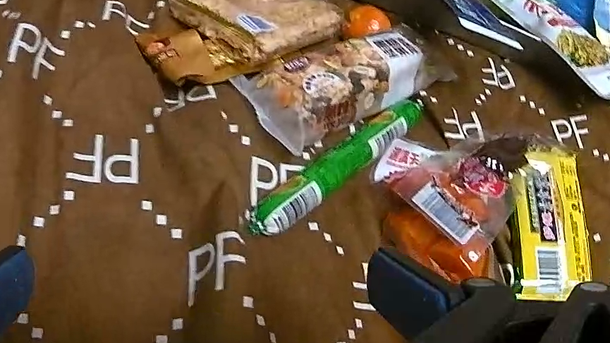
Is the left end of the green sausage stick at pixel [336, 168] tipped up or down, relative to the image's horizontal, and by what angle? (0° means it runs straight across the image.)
Down by 38°
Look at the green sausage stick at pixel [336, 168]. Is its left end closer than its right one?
Yes
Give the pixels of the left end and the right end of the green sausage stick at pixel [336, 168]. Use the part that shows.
[251, 233] and [419, 101]
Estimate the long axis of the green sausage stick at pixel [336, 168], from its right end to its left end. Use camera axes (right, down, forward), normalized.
x=-0.65, y=0.48, z=-0.59
